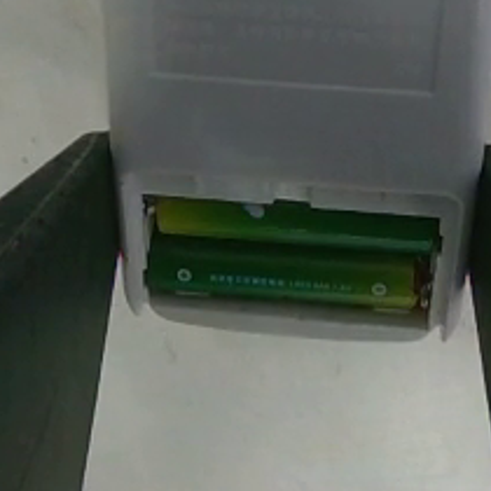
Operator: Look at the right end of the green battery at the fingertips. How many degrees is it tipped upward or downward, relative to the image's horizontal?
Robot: down by 4°
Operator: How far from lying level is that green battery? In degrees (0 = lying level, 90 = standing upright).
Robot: 0°
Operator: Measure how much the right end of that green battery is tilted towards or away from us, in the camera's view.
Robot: towards by 4°
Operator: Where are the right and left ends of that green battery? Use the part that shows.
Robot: 426,284 and 148,262
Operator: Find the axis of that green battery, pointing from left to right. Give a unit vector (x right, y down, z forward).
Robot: [0.99, 0.08, -0.11]
